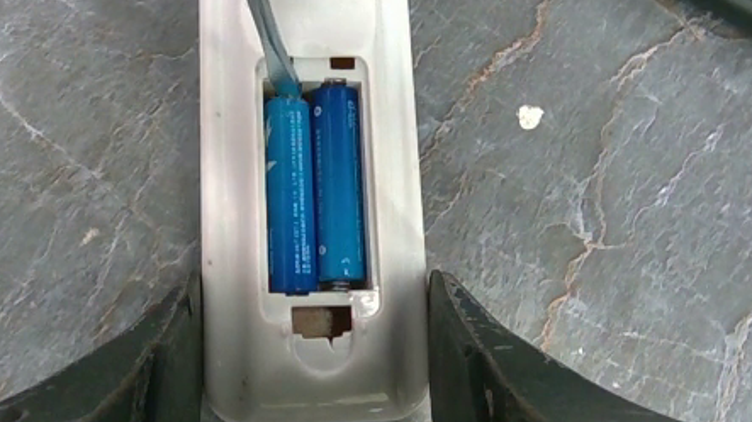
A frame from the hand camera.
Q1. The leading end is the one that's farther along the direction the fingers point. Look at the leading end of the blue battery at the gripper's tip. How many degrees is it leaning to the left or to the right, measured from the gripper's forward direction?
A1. 2° left.

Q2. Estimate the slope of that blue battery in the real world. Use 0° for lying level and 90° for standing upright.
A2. 1°.

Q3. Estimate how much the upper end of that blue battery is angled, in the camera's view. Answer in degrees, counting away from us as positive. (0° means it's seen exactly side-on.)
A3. 11

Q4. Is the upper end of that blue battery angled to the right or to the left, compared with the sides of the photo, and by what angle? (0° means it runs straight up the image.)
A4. 2° left.

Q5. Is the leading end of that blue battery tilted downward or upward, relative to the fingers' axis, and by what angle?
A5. 31° up.

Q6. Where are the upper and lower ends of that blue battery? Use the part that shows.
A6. [334, 80] and [342, 287]

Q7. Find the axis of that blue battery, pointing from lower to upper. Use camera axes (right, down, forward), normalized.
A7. (-0.04, -0.99, 0.15)

